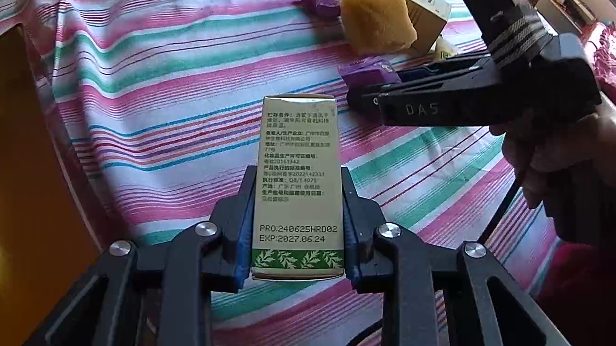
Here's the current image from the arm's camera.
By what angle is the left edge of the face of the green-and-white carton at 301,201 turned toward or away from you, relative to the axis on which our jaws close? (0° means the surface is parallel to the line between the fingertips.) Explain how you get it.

Normal (right, down, forward): (0.03, -0.31, -0.95)
Line between the fingertips: (1.00, 0.00, 0.06)
Result: away from me by 1°

